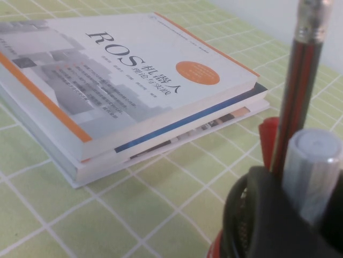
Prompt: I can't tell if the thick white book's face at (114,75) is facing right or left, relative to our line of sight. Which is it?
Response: Right

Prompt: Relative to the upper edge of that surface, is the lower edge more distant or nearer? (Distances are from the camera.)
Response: Nearer

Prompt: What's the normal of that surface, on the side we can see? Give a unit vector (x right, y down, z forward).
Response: (0.28, -0.77, -0.58)

